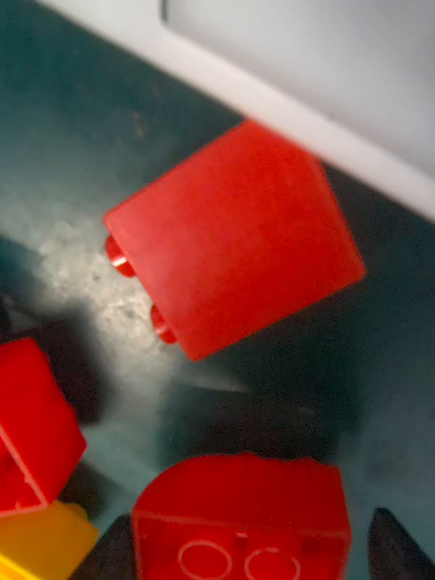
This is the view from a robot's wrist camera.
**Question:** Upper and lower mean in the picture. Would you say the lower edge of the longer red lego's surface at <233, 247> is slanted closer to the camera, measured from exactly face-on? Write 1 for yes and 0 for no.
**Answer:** 0

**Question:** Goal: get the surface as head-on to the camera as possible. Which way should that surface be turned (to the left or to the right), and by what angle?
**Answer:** Turn it 6° right

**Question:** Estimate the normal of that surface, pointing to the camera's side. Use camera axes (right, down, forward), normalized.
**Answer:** (-0.14, 0.30, -0.94)

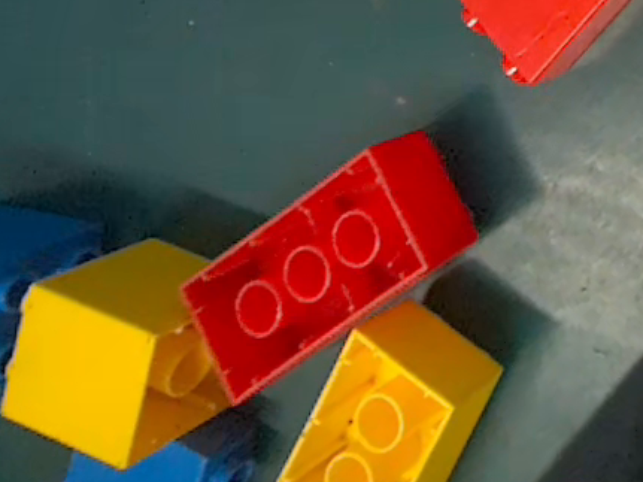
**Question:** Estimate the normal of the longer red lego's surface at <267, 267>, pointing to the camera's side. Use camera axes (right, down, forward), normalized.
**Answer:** (-0.65, 0.14, -0.75)

